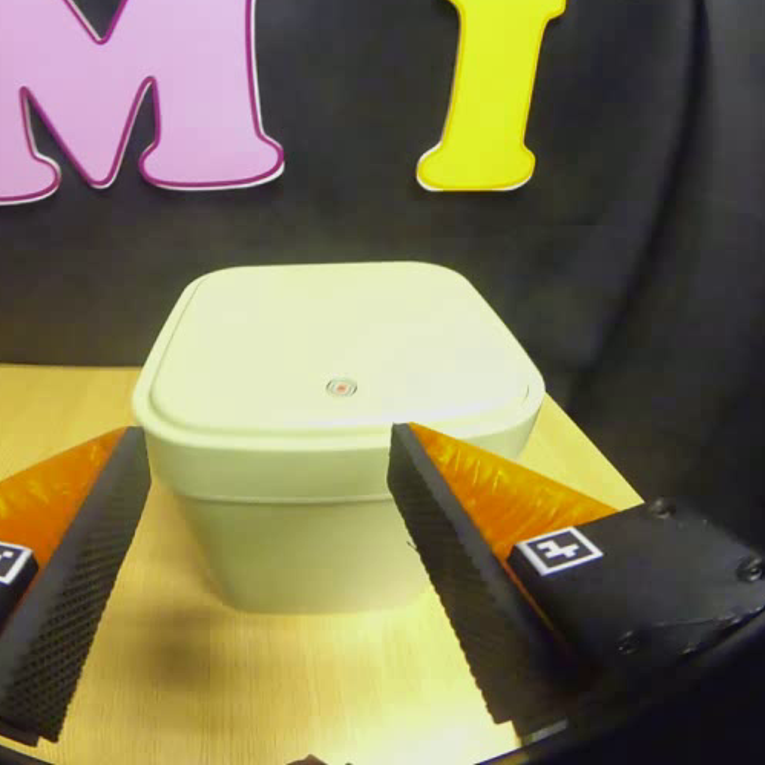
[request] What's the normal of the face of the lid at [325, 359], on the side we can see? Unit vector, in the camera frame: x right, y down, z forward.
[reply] (0.07, -0.78, -0.62)
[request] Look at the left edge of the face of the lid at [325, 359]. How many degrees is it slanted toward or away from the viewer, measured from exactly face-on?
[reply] 1° toward the viewer
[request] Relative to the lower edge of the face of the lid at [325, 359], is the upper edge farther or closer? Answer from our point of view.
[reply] Farther
